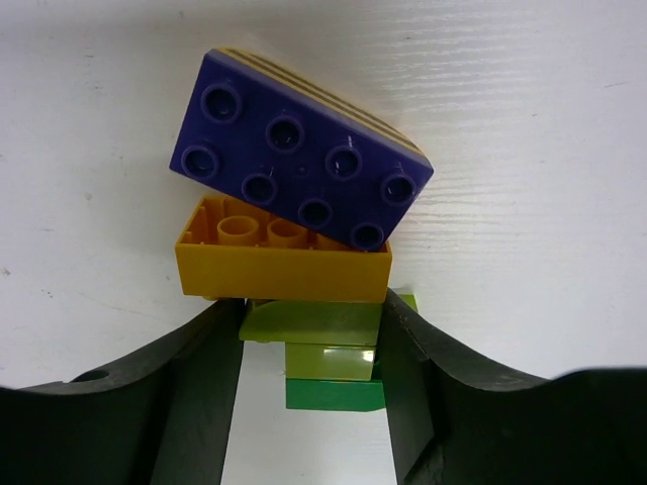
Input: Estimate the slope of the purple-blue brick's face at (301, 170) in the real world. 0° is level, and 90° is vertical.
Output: 2°
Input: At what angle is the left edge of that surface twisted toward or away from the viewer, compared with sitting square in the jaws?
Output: Toward the viewer by 2°
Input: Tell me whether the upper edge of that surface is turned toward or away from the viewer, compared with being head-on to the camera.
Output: Toward the viewer
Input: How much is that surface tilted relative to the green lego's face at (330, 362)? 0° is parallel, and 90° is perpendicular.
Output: 6°
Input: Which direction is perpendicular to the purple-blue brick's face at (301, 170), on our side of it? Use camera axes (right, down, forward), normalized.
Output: [0.03, 0.54, -0.84]
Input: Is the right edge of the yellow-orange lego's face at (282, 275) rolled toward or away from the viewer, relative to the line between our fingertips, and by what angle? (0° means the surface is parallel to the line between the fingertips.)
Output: Away from the viewer by 1°
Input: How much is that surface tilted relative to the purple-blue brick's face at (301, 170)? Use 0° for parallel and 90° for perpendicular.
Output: 2°
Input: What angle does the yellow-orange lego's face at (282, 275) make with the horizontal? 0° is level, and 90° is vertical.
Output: 3°
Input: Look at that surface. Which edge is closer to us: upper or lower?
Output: The upper edge
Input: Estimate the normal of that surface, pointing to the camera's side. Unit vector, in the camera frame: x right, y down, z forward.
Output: [0.01, 0.52, -0.85]
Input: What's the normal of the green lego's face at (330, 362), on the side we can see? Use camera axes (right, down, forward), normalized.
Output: [-0.07, 0.50, -0.86]
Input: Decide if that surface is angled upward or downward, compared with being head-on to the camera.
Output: Downward
